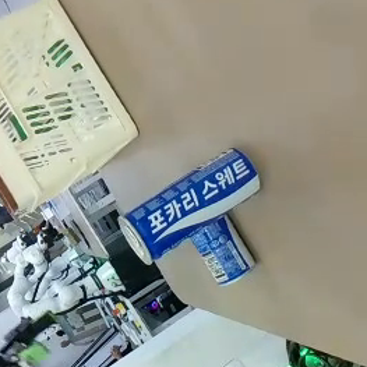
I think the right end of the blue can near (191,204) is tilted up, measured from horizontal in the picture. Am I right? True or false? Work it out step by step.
Ends: right (252,164); left (130,244)
Result: True

